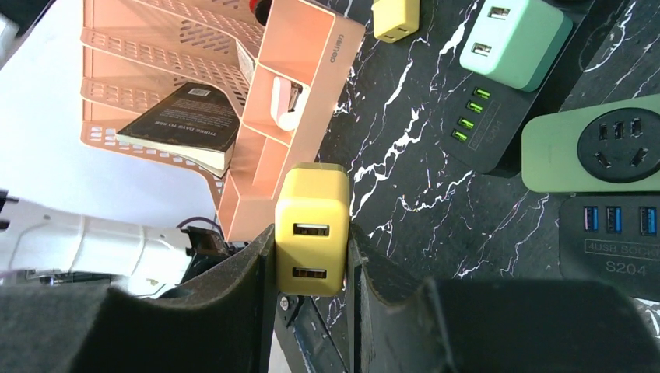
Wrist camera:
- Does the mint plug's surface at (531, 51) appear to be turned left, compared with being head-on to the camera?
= nope
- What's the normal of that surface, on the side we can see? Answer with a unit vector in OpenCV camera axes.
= [0.39, 0.51, -0.77]
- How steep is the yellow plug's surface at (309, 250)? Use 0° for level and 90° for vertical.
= 56 deg
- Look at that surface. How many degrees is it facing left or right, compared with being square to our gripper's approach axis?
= left by 4 deg
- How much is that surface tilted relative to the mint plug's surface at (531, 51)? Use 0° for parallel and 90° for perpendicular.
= 29 deg
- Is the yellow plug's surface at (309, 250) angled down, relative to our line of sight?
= yep
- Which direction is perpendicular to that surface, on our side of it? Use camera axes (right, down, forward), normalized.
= [-0.04, 0.33, -0.94]
